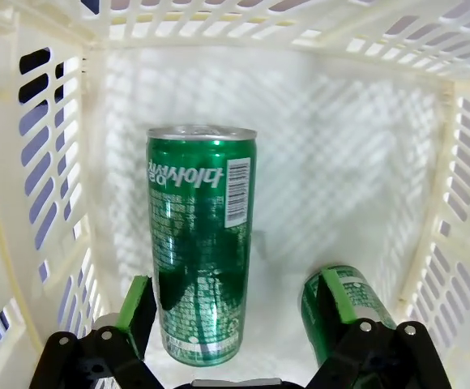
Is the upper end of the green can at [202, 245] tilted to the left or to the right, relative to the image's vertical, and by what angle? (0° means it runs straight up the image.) 1° right.
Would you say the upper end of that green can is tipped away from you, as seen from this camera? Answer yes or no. No.
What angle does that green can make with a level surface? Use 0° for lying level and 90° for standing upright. 1°.
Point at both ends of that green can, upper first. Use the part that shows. [206, 125] and [201, 365]
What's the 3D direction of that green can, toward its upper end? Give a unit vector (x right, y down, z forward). x=0.06, y=-0.96, z=-0.29
